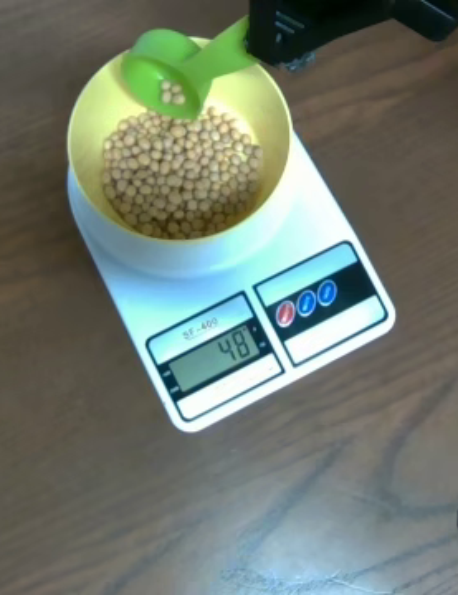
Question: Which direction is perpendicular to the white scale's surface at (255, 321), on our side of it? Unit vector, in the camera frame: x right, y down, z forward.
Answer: x=0.07, y=-0.13, z=-0.99

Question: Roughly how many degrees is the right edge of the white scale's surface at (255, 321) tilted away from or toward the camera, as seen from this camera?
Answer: Away from the camera by 7°.

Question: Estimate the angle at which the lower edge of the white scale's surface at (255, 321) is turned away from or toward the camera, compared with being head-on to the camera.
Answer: Toward the camera by 5°.

